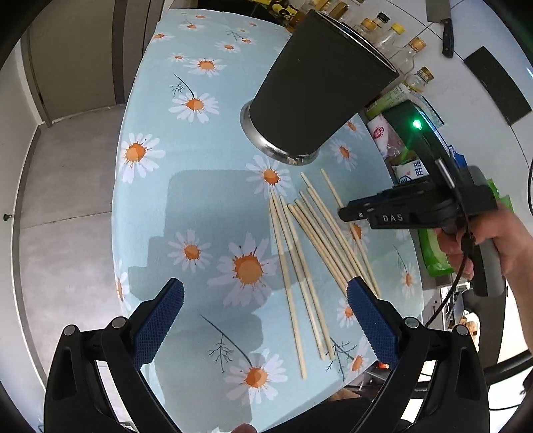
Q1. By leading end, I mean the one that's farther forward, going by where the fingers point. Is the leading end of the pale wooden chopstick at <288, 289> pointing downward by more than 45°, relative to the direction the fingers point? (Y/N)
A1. N

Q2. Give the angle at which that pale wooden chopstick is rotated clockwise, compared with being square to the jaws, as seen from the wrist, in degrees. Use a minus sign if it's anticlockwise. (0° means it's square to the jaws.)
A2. -12

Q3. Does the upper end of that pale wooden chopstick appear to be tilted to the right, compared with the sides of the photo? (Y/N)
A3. N

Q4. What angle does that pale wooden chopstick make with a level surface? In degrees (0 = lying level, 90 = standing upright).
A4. 1°.

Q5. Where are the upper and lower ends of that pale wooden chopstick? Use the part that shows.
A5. <270, 198> and <305, 379>

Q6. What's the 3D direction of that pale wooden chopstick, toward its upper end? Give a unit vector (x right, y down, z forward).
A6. (-0.18, -0.94, 0.29)

